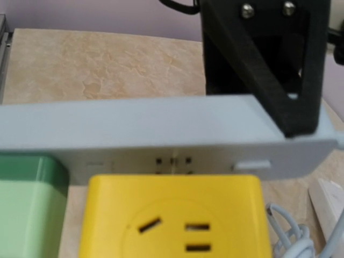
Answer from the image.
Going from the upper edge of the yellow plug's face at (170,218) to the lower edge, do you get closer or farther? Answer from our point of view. closer
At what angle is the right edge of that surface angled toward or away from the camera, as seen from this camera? 0°
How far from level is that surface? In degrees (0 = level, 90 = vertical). 20°
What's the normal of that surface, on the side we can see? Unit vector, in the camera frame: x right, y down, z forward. [0.01, -0.55, -0.83]
